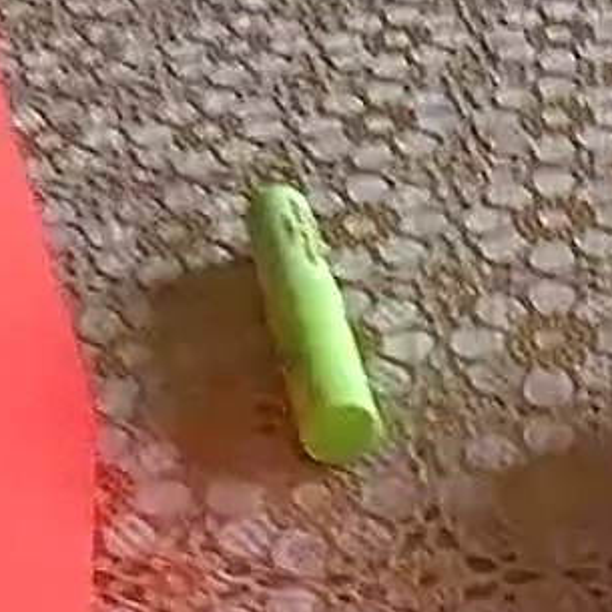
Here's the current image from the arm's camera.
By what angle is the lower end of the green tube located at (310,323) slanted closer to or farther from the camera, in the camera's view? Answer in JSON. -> {"direction": "closer", "degrees": 48}
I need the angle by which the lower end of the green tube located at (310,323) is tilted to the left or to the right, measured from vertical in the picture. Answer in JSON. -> {"direction": "right", "degrees": 17}
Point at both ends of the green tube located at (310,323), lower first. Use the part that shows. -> (354,466) and (269,180)
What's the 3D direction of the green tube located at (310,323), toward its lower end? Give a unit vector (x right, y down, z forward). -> (0.19, 0.64, -0.74)
